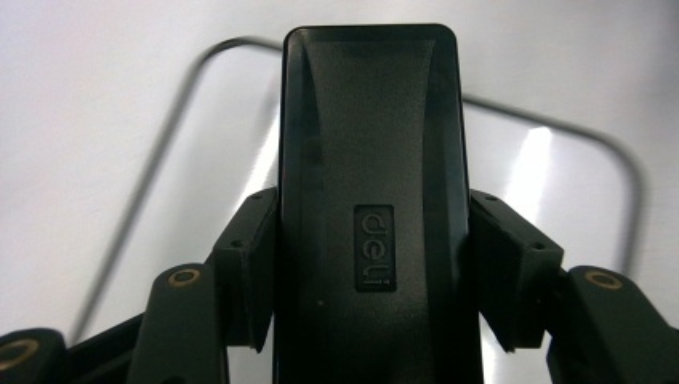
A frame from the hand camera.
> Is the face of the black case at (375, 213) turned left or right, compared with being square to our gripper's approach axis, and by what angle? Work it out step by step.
Normal (right, down, forward): (-0.03, -0.17, -0.98)
Fingers: (0.00, -0.30, 0.95)
Result: 2° left
